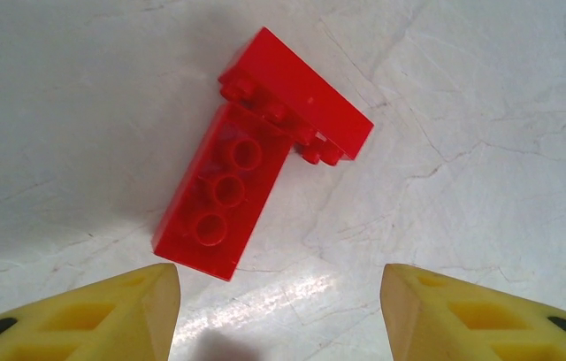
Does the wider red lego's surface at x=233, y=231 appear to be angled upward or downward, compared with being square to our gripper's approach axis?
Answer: upward
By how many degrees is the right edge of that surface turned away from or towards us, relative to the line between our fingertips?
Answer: 23 deg away from us
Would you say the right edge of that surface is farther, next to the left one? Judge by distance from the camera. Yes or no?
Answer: yes
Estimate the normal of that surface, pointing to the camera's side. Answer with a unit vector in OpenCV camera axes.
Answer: x=0.40, y=0.02, z=-0.92
